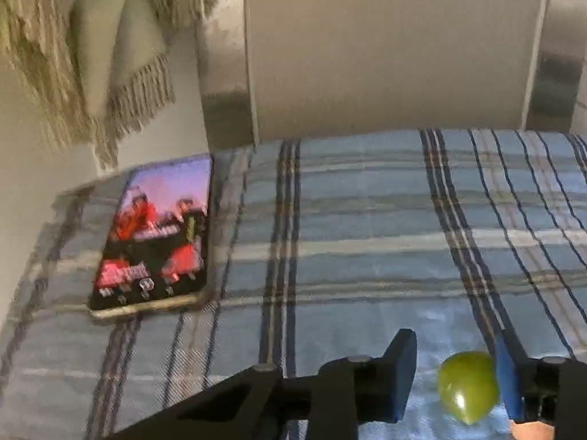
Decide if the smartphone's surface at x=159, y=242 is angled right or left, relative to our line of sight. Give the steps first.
Normal (right, down, forward): x=-0.11, y=-0.81, z=-0.58
Result: Left.
